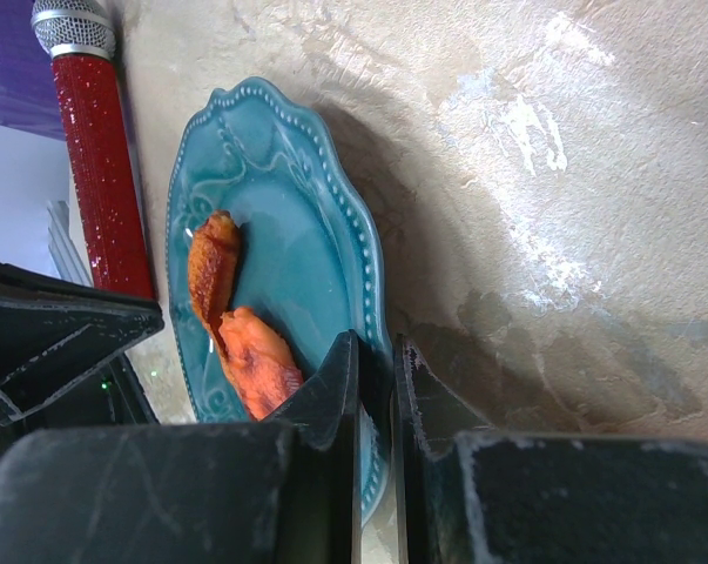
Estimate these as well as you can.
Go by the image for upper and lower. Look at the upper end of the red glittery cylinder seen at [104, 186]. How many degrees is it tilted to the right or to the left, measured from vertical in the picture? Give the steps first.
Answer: Ends: upper [81, 55]; lower [124, 302]
Result: Left by 10 deg
